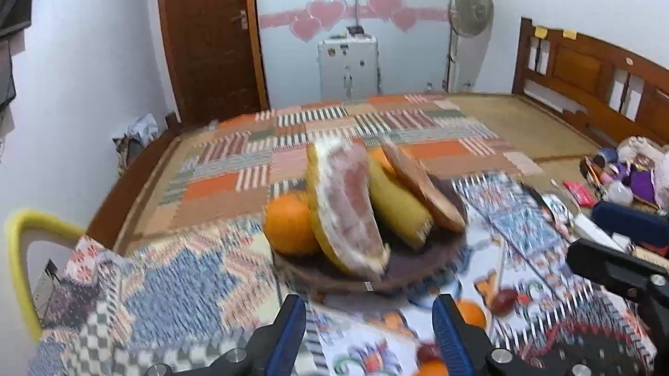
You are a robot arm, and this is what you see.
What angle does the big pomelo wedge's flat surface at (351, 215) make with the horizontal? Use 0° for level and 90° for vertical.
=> 51°
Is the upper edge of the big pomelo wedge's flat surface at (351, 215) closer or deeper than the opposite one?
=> Deeper
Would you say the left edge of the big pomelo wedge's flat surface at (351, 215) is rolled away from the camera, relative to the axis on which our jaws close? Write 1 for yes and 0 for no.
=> 0
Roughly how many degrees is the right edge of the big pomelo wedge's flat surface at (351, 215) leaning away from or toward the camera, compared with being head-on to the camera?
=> 31° away
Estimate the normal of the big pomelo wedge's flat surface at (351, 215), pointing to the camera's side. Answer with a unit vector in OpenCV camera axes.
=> (0.46, -0.29, -0.84)
